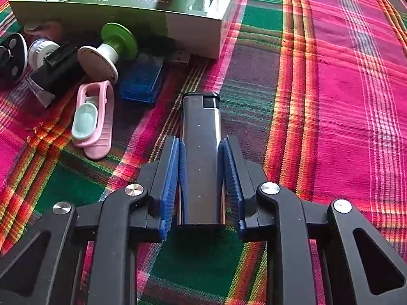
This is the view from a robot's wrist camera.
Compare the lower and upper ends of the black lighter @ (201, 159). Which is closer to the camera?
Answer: The lower end
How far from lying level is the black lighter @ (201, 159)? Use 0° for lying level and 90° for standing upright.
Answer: 1 degree
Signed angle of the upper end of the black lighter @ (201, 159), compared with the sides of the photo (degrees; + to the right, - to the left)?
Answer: -1
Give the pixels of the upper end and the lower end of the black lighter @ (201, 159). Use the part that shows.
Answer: (200, 92) and (202, 225)
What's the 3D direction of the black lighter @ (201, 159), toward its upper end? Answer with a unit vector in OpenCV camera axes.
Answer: (-0.02, -0.92, 0.39)
